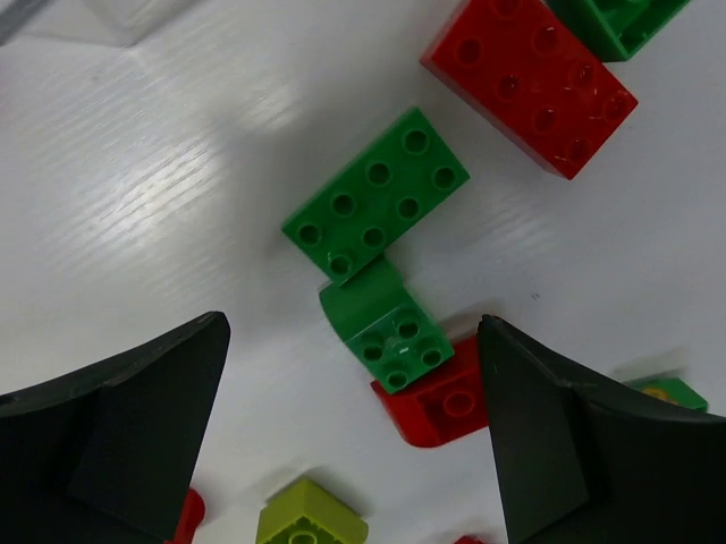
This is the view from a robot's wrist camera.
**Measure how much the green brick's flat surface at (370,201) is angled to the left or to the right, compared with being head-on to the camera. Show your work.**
Normal (right, down, forward): x=0.08, y=0.39, z=-0.92
Result: 6 deg to the right

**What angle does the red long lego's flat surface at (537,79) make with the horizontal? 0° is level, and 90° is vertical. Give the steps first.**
Normal (right, down, forward): x=0.05, y=0.40, z=-0.92
Up: x=0.08, y=0.39, z=-0.92
Result: 2 deg

